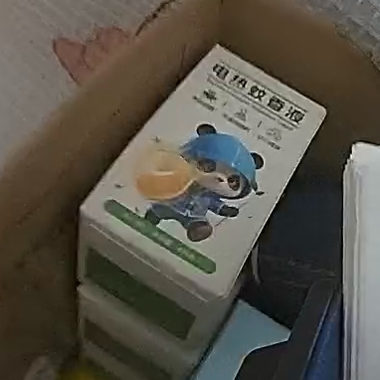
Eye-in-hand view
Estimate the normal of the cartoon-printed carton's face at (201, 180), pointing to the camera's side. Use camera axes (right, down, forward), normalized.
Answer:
[0.21, -0.48, -0.85]
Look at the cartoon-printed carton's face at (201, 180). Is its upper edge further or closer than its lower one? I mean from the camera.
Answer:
Further.
